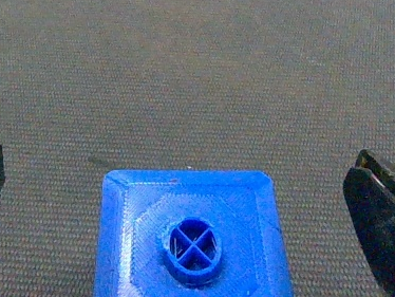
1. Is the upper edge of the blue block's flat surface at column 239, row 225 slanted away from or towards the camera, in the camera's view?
away from the camera
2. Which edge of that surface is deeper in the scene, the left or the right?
the right edge
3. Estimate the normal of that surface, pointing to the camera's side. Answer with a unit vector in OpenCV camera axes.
(0.13, -0.54, -0.83)
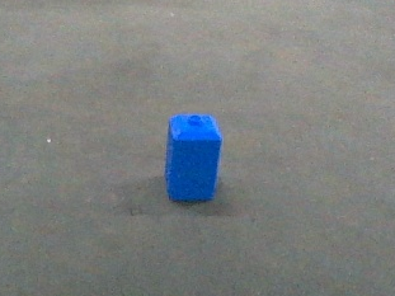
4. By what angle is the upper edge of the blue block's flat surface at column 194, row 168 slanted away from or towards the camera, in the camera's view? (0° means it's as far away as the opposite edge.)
31 deg towards the camera
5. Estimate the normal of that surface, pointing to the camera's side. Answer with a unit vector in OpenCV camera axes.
(0.15, 0.48, -0.87)
